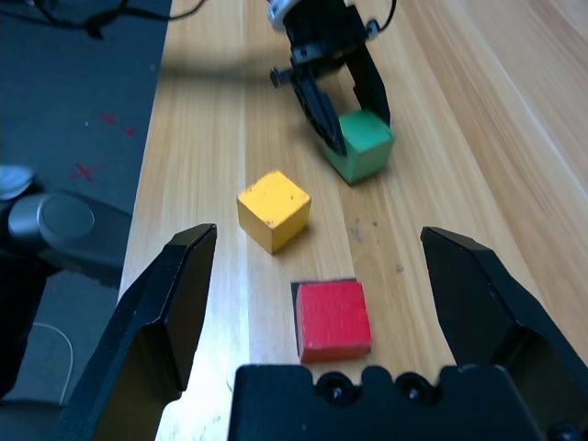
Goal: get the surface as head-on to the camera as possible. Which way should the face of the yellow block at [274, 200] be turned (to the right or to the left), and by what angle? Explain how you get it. Normal (right, down, forward): (0.08, -0.53, -0.84)
Result: turn it 2 deg to the left
